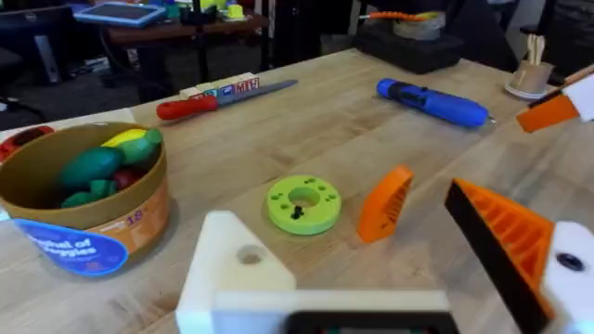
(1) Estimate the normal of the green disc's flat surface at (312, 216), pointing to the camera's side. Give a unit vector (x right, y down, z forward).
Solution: x=0.05, y=-0.80, z=-0.60
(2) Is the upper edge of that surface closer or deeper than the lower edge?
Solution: deeper
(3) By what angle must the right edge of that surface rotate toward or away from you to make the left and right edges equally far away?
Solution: turn it toward me by 7°
